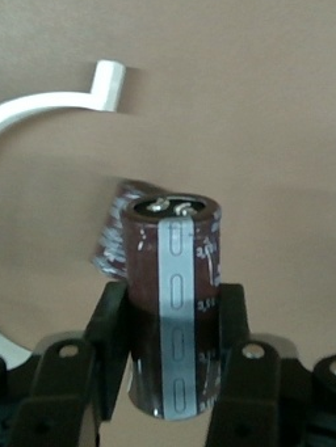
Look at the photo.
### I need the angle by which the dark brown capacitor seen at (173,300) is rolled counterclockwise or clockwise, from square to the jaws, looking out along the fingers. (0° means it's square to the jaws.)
CCW by 1 deg

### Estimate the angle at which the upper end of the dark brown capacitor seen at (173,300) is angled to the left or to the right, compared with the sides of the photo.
left by 3 deg

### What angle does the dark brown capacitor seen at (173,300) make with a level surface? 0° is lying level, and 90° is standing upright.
3 deg

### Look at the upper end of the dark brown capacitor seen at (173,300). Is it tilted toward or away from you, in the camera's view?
toward

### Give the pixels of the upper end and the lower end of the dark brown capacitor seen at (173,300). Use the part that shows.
(168,195) and (178,418)

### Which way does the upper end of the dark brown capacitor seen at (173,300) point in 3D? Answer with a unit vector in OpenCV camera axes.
[-0.05, -0.95, -0.31]

